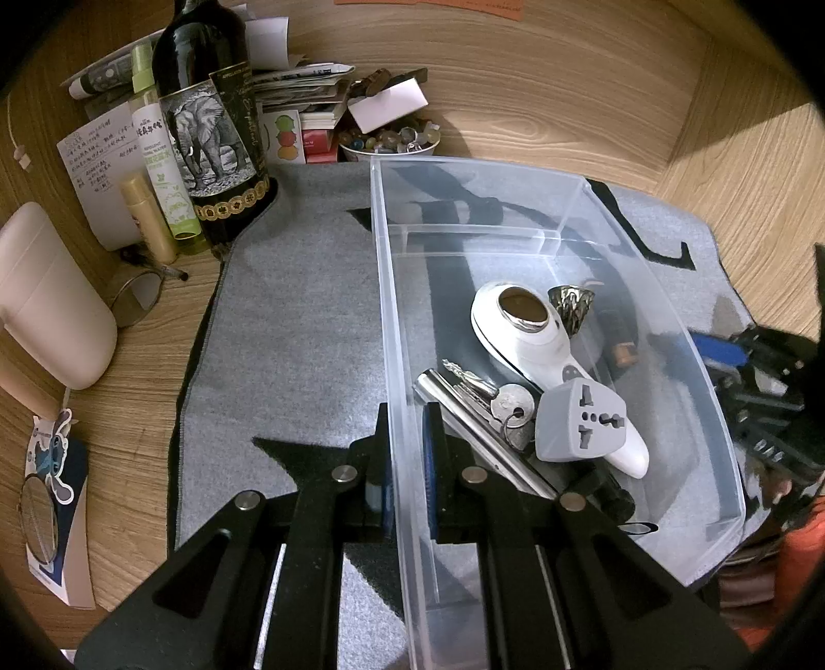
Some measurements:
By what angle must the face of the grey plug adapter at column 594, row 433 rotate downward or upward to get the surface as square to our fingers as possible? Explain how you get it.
Normal (right, down, forward): (0.16, -0.40, -0.90)
Fingers: (-0.01, -0.27, 0.96)
Result: Turn it 39 degrees downward.

